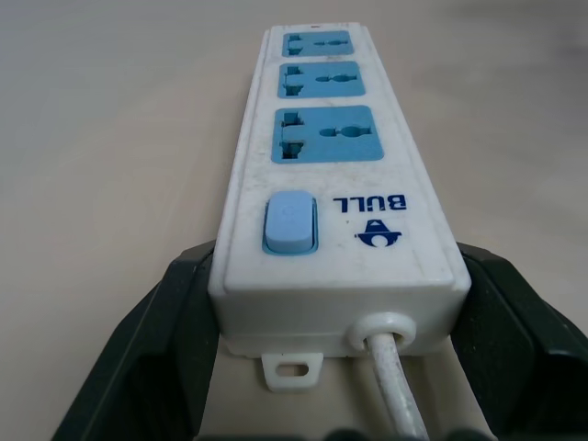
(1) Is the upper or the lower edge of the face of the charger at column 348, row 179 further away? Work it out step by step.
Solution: Normal (right, down, forward): (-0.05, -0.70, -0.71)
Result: upper
